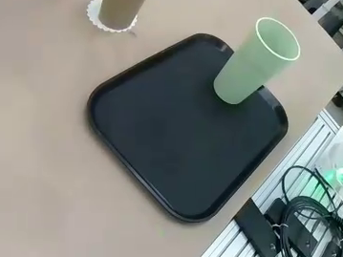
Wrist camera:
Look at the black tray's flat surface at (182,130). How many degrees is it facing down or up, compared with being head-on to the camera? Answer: 29 degrees up
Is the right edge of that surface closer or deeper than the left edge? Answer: Deeper
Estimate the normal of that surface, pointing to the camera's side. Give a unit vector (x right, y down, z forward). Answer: (0.37, -0.45, -0.81)
